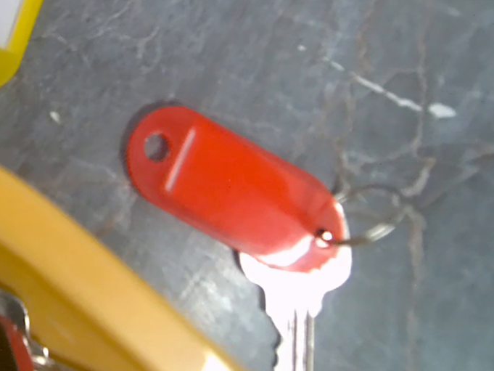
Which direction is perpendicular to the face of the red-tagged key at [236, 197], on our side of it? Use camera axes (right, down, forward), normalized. [0.45, 0.06, -0.89]
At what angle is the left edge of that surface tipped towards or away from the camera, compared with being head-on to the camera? Towards by 26°
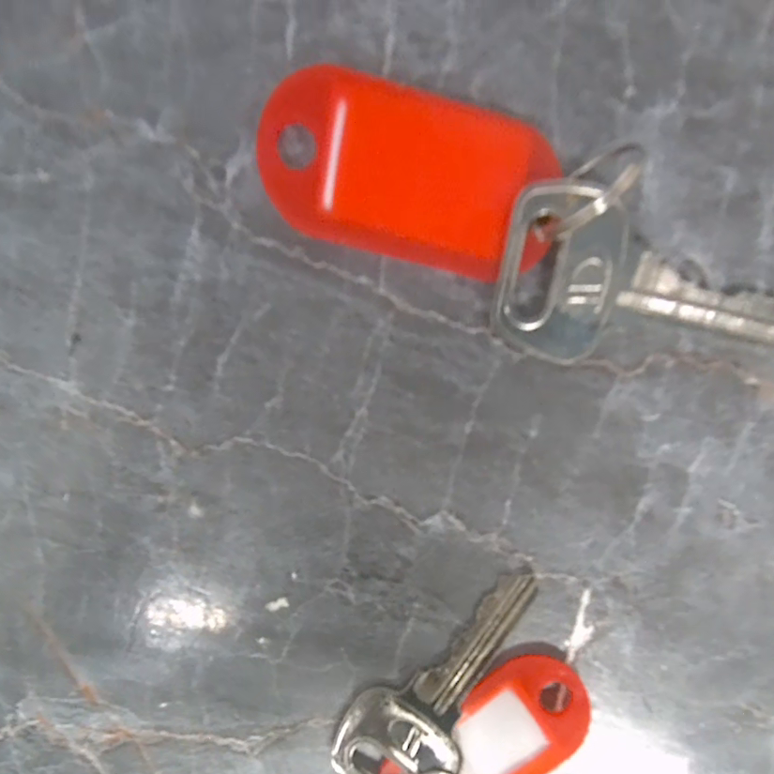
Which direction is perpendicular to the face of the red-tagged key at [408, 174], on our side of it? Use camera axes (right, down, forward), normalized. [0.00, -0.01, -1.00]
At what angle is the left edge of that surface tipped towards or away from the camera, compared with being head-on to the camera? Towards by 2°
